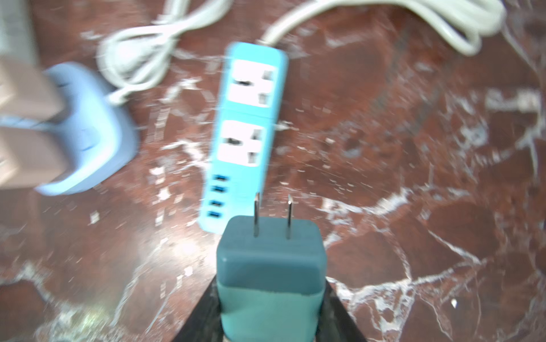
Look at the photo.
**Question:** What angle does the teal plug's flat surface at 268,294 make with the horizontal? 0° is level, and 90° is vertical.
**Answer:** 14 deg

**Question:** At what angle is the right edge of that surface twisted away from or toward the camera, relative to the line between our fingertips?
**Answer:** toward by 5 deg

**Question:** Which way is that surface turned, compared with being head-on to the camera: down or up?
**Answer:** down

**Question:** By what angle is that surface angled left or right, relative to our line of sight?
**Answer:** left by 6 deg

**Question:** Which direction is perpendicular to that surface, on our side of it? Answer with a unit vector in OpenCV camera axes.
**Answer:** (-0.04, 0.27, -0.96)

